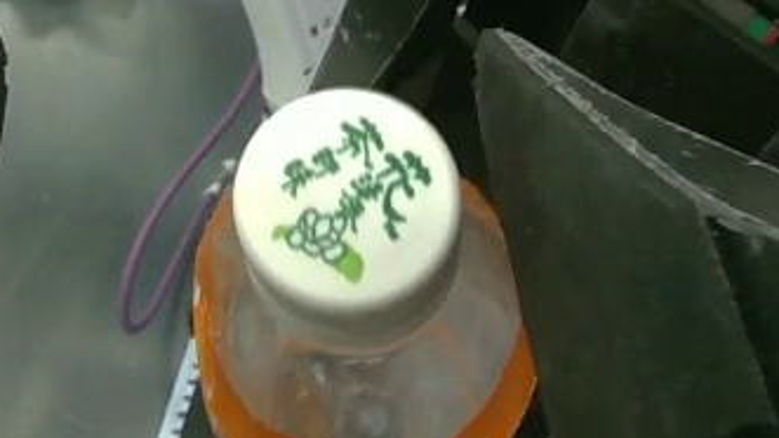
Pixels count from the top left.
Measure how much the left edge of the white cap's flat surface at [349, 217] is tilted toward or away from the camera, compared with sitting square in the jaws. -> 7 degrees away
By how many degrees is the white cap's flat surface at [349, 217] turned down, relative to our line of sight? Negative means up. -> -18
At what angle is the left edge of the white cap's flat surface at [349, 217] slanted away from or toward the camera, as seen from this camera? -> 2 degrees away
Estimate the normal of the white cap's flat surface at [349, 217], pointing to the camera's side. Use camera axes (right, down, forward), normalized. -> x=0.01, y=-0.30, z=-0.95
